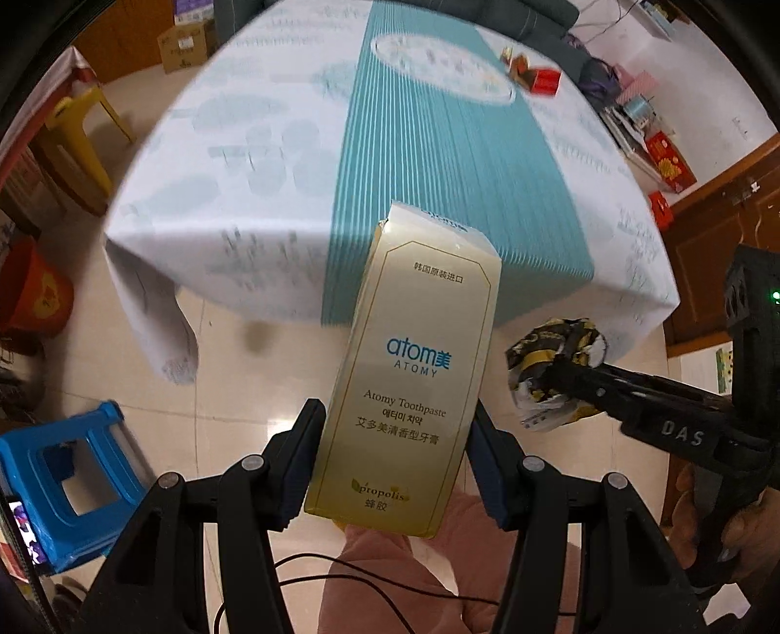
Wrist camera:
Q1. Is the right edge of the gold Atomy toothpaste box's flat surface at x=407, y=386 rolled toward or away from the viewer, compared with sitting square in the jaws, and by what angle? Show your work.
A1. Normal (right, down, forward): [0.10, -0.19, -0.98]
Line between the fingertips: [1.00, 0.01, 0.02]
Result: 5° away

